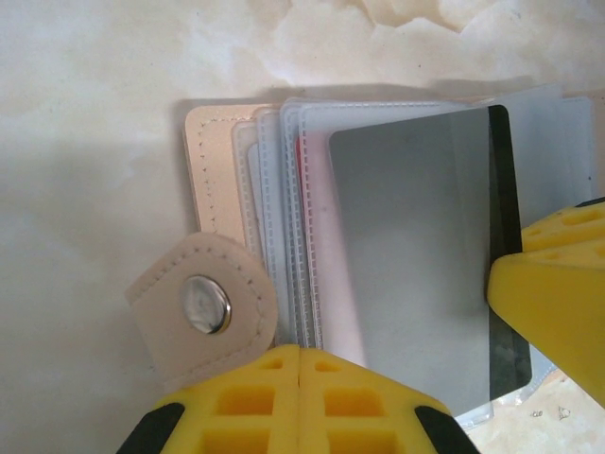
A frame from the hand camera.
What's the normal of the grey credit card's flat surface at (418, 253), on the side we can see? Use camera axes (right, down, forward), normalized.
x=0.29, y=0.08, z=-0.95
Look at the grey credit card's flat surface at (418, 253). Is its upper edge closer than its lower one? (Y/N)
Y
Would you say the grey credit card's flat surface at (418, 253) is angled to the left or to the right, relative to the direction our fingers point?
To the right
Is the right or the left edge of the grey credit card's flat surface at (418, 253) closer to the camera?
The left edge
